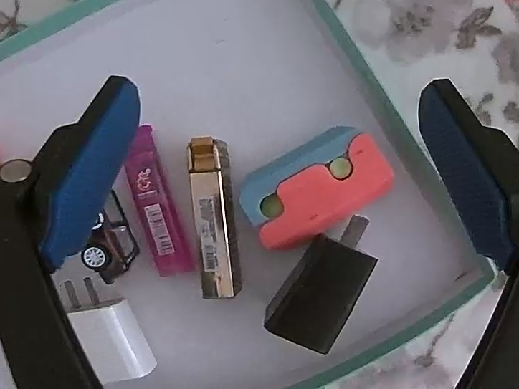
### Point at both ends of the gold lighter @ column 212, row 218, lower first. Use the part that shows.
column 223, row 299 and column 204, row 136

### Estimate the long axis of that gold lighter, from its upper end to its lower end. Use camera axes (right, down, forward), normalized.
x=0.11, y=0.99, z=0.02

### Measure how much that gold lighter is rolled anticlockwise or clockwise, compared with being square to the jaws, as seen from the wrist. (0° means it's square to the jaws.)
anticlockwise by 10°

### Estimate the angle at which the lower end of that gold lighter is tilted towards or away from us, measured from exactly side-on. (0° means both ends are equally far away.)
away by 4°

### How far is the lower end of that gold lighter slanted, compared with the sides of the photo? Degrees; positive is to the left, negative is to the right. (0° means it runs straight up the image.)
-6

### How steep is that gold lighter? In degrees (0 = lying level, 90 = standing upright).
0°

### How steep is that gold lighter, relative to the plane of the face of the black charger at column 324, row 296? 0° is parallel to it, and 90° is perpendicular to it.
4°

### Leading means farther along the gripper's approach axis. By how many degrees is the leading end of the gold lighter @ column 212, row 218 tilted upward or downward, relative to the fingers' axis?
up by 46°

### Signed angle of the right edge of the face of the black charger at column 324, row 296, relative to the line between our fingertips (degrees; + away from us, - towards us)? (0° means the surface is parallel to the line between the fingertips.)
-2

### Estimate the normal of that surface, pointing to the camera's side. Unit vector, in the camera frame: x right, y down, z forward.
x=-0.06, y=-0.04, z=-1.00

